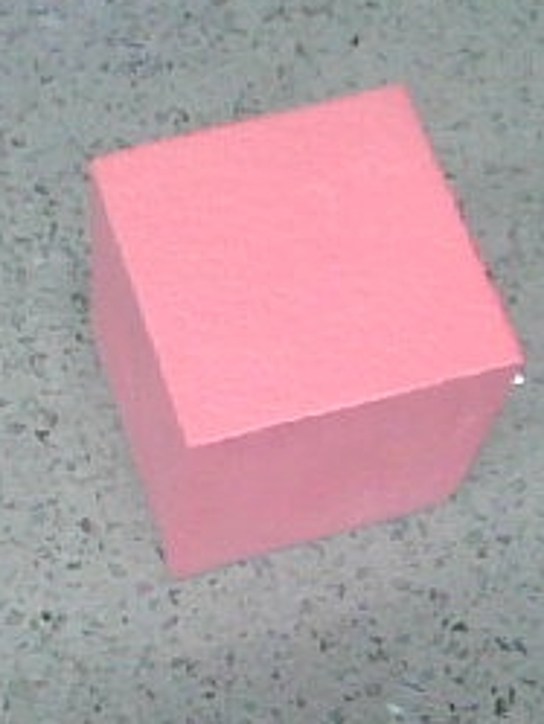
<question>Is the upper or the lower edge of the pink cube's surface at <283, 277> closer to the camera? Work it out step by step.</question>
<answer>Normal (right, down, forward): x=0.10, y=-0.49, z=-0.86
Result: lower</answer>
